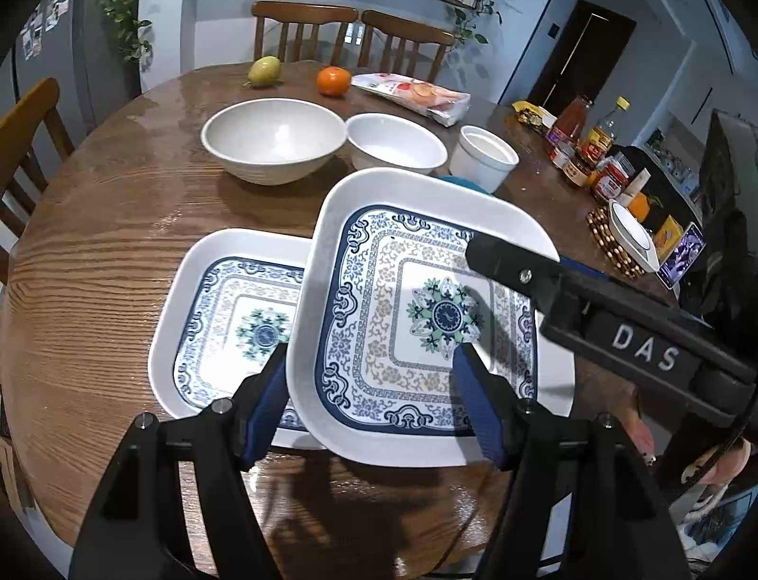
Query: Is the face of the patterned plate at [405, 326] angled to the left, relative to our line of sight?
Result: No.
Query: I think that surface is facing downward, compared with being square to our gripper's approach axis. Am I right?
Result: No.
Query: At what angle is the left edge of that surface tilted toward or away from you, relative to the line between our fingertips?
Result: Toward me by 14°.
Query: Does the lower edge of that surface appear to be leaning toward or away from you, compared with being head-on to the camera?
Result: Toward me.
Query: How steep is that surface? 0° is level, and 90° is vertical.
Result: 12°.
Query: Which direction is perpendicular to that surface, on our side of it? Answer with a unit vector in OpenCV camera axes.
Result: [0.25, -0.34, -0.91]
